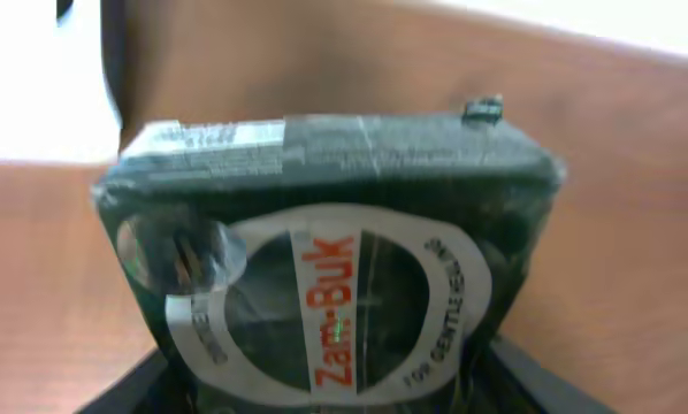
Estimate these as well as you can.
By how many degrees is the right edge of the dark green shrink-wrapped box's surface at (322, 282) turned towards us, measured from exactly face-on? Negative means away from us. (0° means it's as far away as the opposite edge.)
-2
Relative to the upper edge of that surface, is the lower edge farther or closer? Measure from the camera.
farther
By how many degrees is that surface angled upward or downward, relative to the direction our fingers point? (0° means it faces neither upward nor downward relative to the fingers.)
down by 3°
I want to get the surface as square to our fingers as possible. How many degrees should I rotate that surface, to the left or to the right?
turn it left by 1°
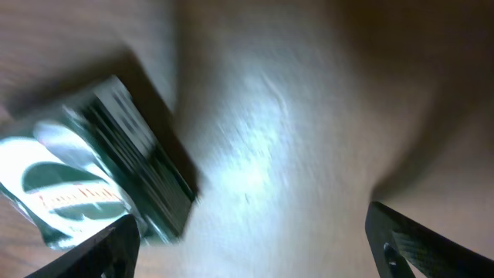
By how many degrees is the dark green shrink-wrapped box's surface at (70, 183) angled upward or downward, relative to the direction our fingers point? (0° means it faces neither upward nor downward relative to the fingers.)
down by 8°
